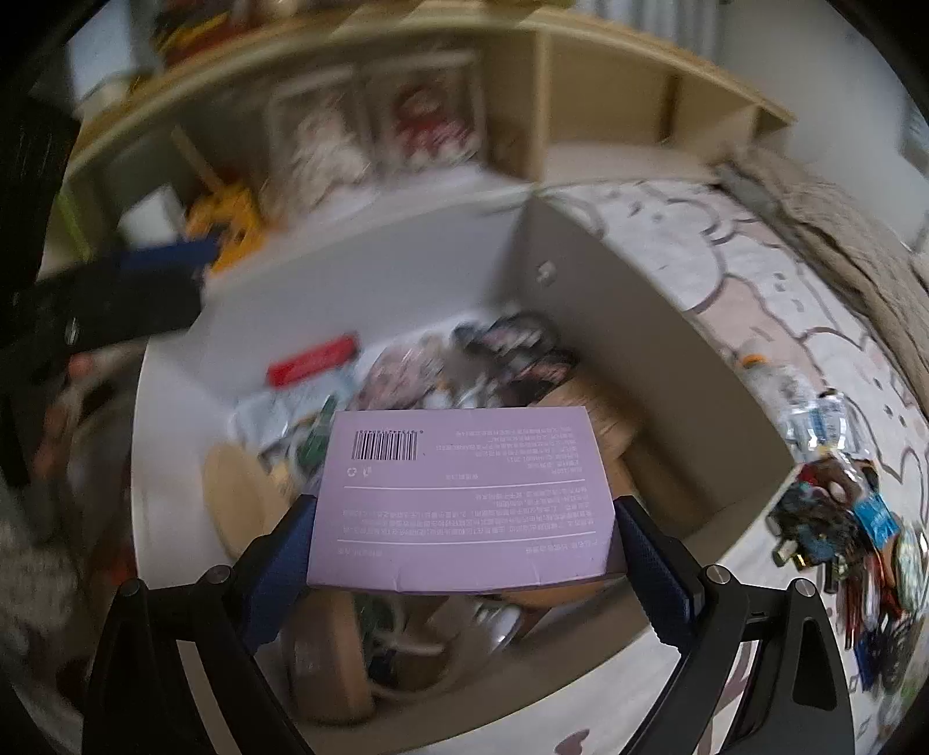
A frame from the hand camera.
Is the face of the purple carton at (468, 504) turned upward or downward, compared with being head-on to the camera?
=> Up.
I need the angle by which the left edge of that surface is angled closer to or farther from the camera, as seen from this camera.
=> 0°.
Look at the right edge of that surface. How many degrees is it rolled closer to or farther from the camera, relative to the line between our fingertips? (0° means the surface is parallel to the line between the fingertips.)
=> 0°.
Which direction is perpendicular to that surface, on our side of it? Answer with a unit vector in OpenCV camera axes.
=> [-0.01, -0.68, -0.74]
